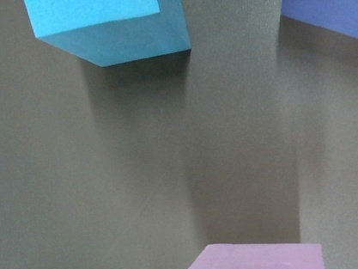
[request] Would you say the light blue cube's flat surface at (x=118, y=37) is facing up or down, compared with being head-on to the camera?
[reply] Down
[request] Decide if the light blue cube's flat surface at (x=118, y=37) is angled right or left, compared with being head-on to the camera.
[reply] Right
